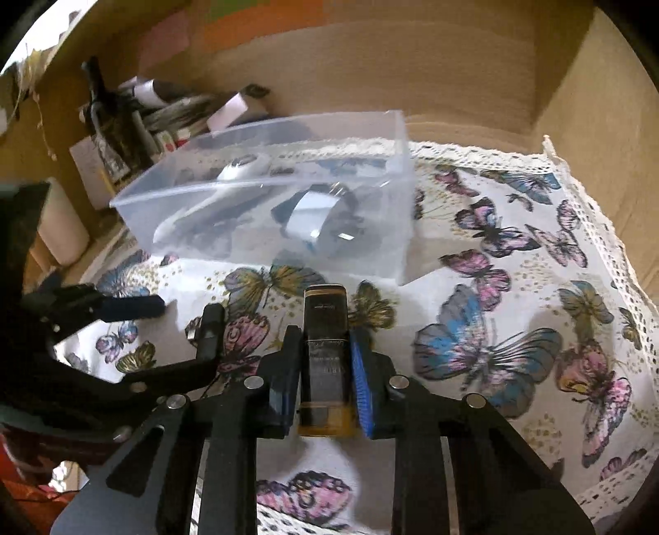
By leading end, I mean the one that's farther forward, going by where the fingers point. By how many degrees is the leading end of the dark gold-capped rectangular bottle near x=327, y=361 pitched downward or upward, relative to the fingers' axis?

Upward by 35 deg

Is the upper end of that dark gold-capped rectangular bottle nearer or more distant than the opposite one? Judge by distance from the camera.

More distant

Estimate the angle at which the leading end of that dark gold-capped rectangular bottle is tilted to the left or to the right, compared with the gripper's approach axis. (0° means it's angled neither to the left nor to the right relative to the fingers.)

To the left by 2 deg

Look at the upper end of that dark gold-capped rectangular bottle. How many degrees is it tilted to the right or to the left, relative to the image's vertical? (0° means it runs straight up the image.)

To the left by 2 deg

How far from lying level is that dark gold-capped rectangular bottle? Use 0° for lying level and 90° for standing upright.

2 deg

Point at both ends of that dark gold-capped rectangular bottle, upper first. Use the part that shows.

x=324, y=284 and x=330, y=437

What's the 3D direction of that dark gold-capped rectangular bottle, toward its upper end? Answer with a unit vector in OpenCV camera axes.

[-0.04, -0.75, 0.66]

